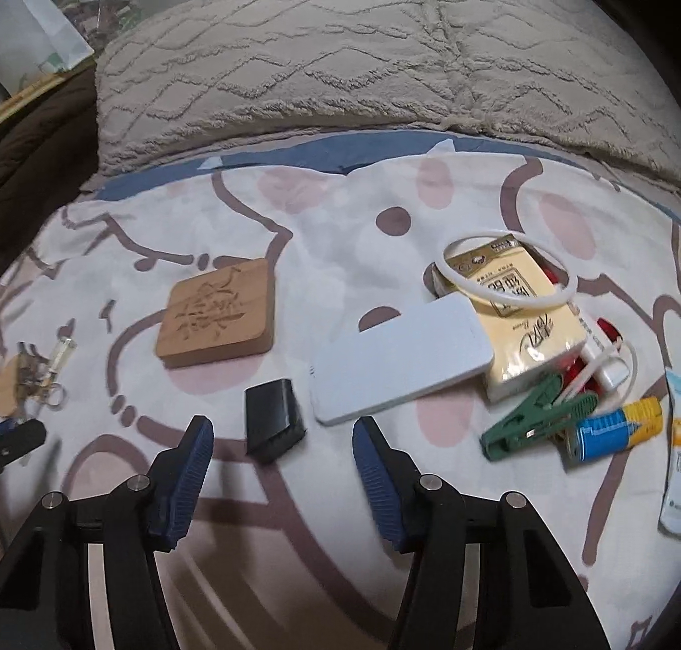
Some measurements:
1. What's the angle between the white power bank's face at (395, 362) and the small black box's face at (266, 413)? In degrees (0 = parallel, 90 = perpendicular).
12°
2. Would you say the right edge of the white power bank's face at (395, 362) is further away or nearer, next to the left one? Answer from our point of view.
Nearer
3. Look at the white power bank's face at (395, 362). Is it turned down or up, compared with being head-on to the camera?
Up
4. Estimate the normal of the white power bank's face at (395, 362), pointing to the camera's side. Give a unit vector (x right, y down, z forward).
(-0.43, -0.48, -0.76)
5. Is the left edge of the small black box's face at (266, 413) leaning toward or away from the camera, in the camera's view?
Away from the camera
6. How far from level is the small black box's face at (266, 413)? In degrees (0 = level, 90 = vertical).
8°
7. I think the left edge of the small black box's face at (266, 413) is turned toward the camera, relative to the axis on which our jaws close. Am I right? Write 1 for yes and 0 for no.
0
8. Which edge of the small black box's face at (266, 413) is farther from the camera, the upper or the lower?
The upper edge
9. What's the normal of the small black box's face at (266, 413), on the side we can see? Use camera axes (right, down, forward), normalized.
(-0.25, -0.56, -0.79)
